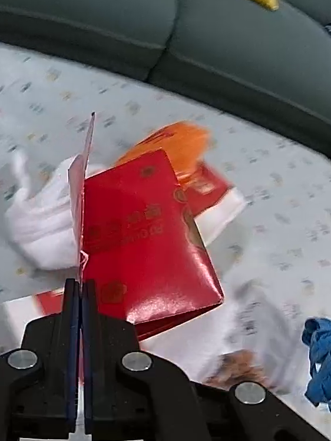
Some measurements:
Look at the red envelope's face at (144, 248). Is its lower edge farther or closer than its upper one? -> closer
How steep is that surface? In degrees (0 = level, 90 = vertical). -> 29°
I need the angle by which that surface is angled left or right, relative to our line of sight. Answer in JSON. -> {"direction": "left", "degrees": 7}
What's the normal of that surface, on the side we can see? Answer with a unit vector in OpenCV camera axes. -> x=-0.07, y=-0.58, z=-0.81
